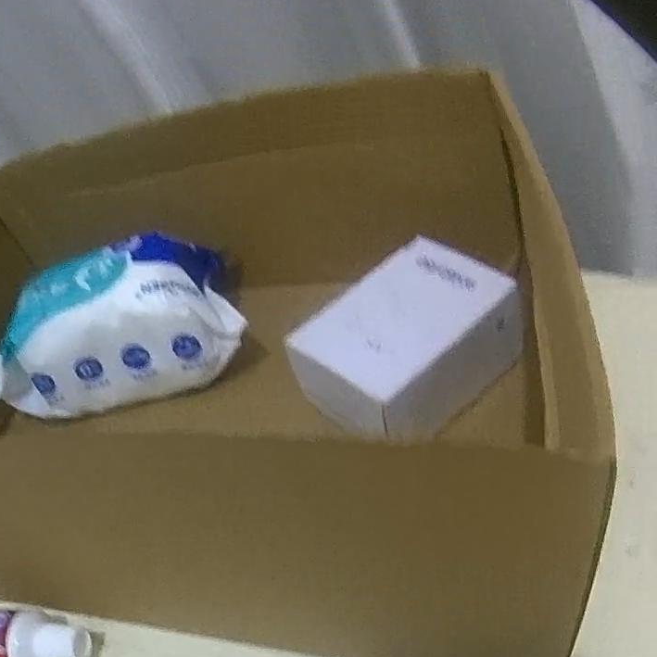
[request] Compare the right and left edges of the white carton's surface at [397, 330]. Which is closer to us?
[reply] The right edge
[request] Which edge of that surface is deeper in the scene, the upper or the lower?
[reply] The upper edge
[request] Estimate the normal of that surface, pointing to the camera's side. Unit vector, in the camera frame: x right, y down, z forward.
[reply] x=-0.21, y=-0.74, z=-0.64
